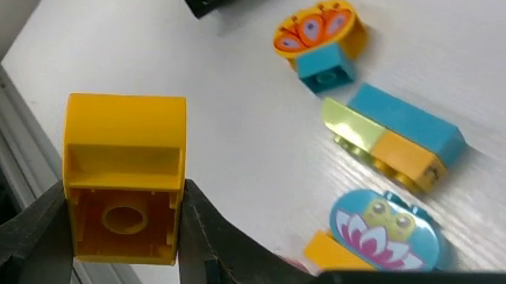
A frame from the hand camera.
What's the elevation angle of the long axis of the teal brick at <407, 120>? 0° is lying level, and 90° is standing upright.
1°.

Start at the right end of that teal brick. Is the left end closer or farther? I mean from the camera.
Farther.

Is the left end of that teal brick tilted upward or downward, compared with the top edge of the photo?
Up.

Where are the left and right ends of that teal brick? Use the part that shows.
<356, 93> and <464, 150>

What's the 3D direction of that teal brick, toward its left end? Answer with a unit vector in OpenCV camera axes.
[-0.65, -0.51, 0.56]

